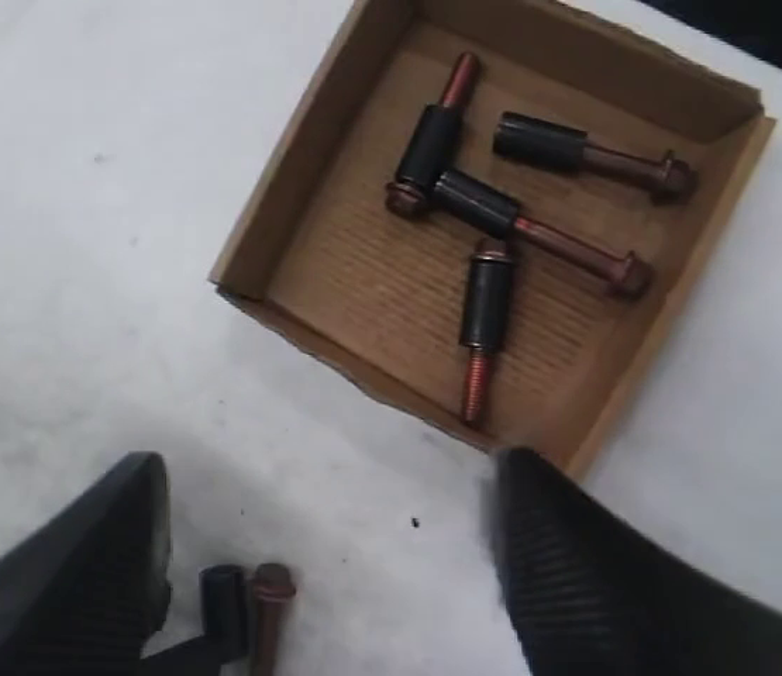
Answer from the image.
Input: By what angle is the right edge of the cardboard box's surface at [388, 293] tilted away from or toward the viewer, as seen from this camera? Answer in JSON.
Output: {"direction": "toward", "degrees": 5}
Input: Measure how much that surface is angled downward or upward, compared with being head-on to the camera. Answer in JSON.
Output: {"direction": "up", "degrees": 7}
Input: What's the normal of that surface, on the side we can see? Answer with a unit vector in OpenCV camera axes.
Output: x=-0.08, y=-0.06, z=-0.99
